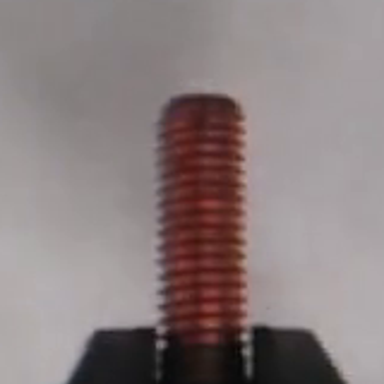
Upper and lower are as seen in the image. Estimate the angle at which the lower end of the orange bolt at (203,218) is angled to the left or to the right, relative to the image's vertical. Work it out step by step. Ends: lower (205,344); upper (201,94)
Result: 1° to the right
